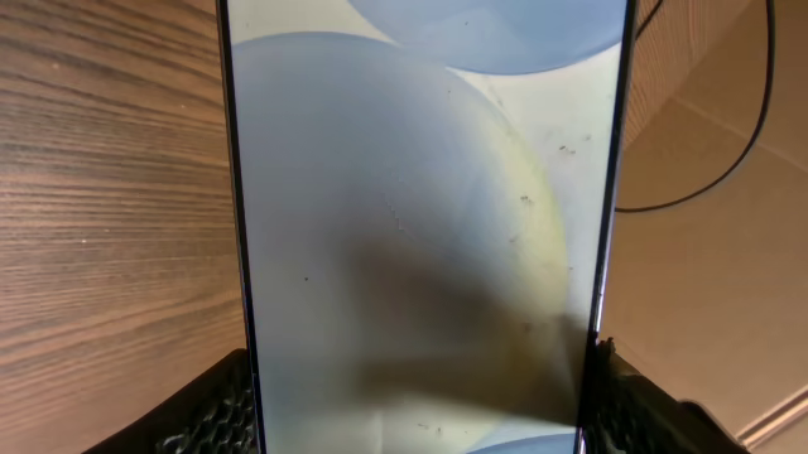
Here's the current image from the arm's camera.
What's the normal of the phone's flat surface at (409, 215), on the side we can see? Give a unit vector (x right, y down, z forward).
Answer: [0.02, 0.26, -0.96]
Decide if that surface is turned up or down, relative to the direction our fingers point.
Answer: up
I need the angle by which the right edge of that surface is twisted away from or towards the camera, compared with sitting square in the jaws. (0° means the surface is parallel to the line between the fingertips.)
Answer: away by 1°
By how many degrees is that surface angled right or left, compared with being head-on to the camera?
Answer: right by 2°
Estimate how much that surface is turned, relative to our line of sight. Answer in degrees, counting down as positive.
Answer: 14
